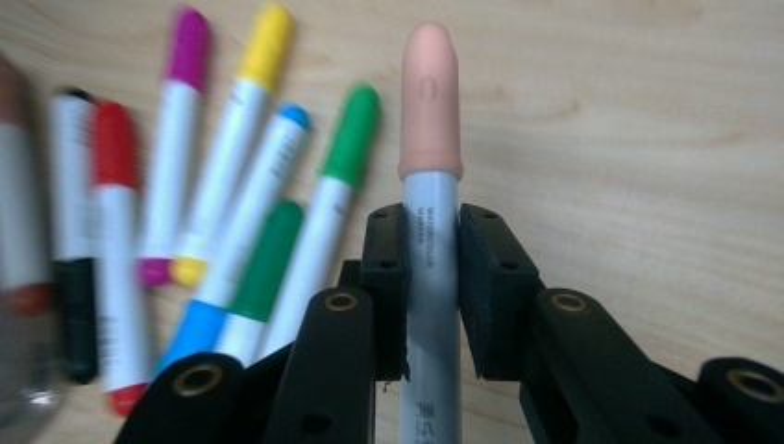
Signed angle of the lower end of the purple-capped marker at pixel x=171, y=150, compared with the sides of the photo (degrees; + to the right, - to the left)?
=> -9
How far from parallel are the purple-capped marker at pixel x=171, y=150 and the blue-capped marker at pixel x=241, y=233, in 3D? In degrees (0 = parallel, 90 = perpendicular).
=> 19°
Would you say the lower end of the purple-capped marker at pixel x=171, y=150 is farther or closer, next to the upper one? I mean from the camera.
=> closer
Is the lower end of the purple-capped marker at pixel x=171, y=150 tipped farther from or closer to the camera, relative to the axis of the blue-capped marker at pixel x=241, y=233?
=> closer
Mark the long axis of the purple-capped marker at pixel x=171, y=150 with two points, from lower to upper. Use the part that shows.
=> x=150, y=285 and x=195, y=9
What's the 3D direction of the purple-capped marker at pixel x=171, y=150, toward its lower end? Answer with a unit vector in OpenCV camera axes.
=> [0.02, 0.95, -0.30]
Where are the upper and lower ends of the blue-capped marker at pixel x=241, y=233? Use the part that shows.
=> x=298, y=107 and x=178, y=374
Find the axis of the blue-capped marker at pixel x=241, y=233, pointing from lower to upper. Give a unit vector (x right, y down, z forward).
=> [0.30, -0.91, 0.30]
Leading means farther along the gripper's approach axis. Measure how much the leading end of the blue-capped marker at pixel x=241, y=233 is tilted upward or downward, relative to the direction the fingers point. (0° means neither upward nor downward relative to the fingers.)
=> up by 54°
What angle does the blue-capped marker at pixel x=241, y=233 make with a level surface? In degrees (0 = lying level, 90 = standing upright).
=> 2°
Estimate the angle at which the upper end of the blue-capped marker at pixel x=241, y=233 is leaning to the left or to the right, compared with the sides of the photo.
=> right by 24°
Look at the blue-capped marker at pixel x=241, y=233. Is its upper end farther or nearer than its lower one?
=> farther
